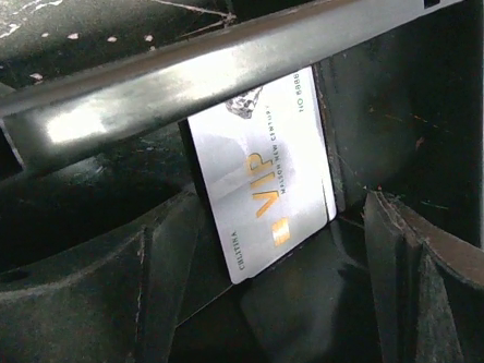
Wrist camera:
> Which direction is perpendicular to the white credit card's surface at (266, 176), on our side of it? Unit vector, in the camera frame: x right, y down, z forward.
[0.53, 0.29, -0.80]
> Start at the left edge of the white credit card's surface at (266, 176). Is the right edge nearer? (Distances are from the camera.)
No
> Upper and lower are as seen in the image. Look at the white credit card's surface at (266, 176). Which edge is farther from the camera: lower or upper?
Lower
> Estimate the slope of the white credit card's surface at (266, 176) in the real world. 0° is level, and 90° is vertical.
3°
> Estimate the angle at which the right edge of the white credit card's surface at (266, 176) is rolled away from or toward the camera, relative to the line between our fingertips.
38° away
